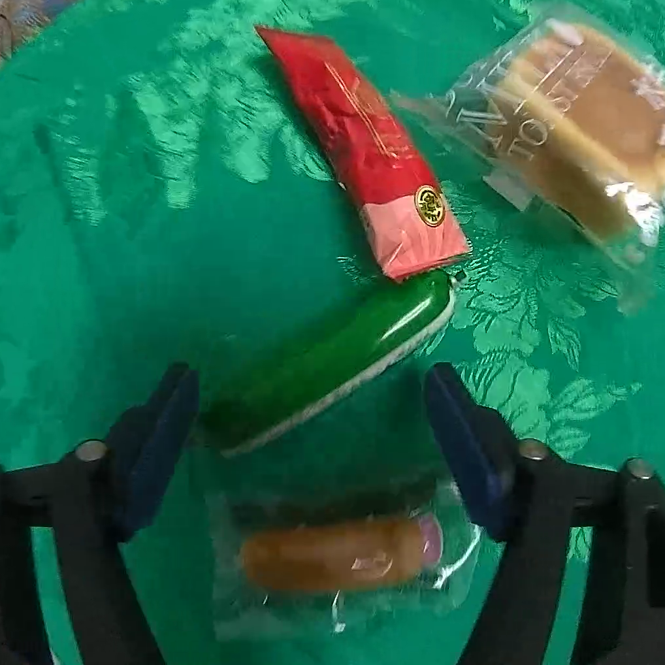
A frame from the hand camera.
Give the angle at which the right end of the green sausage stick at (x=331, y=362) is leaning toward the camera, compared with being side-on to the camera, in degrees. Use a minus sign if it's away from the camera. 4
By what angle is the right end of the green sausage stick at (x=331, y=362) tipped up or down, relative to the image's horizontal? up by 33°
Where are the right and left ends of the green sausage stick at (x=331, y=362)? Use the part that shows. (x=451, y=277) and (x=207, y=439)
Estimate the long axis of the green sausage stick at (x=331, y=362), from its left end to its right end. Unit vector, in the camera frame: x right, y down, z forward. (0.83, -0.56, -0.02)
